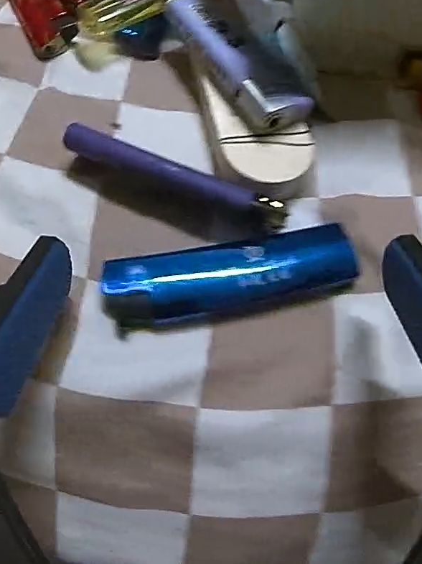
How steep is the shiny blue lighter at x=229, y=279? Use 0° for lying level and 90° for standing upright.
2°
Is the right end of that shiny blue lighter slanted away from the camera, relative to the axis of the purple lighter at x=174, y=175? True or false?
True
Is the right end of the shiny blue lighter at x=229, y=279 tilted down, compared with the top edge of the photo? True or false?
False
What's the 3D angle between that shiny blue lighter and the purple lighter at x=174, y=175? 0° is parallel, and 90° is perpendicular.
34°
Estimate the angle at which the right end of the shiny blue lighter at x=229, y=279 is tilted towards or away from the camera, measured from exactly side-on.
Away by 12°
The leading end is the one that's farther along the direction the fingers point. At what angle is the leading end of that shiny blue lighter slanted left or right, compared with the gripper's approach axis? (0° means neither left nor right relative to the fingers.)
Right by 75°
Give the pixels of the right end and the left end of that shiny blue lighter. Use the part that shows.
x=353, y=247 and x=103, y=303
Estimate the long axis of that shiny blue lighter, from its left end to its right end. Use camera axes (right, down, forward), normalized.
x=0.97, y=-0.21, z=0.15
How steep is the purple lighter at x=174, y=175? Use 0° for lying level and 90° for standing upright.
4°
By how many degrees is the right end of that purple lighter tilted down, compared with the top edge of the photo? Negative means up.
21
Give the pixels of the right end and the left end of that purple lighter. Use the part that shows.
x=286, y=215 and x=64, y=132
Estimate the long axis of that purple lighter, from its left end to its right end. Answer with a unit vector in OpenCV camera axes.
x=0.94, y=0.35, z=0.01
